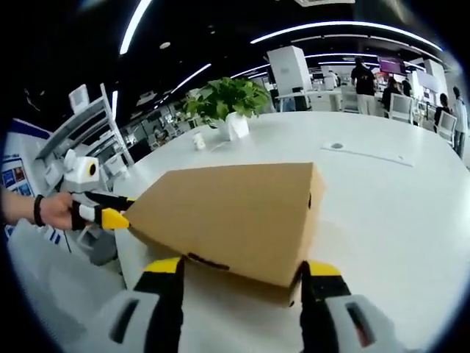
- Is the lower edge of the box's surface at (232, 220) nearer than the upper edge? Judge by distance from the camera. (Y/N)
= Y
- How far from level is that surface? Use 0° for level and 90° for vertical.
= 2°
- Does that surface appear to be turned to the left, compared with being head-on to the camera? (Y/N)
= Y
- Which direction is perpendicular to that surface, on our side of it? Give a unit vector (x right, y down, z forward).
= (-0.33, -0.81, -0.48)
